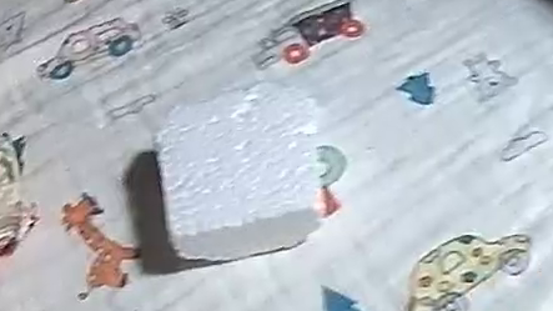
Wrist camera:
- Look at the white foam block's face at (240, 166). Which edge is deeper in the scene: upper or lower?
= Upper.
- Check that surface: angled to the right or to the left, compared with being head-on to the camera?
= Left.
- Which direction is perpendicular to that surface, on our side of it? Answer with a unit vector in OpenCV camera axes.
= (-0.14, -0.60, -0.79)
